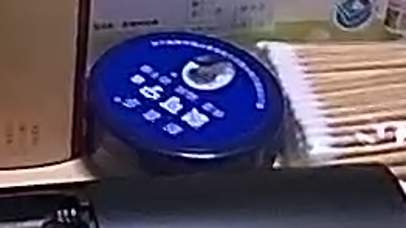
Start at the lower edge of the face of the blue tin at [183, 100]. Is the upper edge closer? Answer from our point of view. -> nope
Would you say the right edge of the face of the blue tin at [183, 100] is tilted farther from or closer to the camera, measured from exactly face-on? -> farther
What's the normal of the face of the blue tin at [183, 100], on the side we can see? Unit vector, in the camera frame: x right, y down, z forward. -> x=0.14, y=-0.74, z=-0.66
